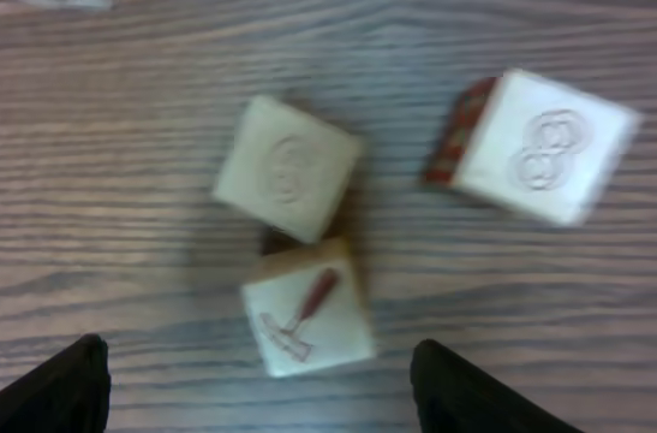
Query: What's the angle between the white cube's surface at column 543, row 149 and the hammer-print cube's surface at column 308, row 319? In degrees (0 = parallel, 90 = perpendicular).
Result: 2°
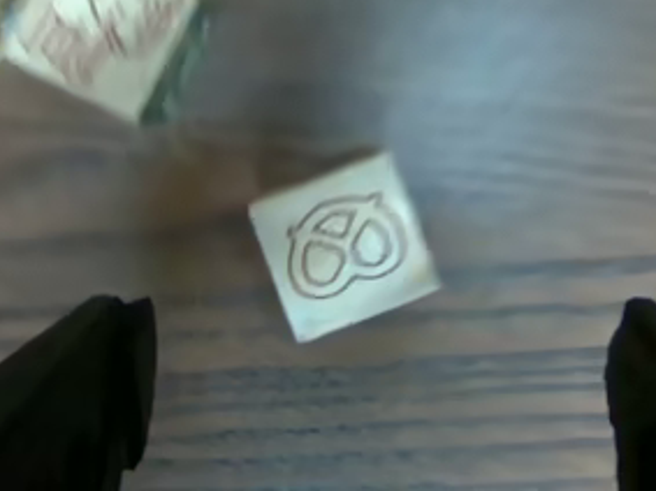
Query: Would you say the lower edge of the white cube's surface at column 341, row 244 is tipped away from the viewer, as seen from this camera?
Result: Yes
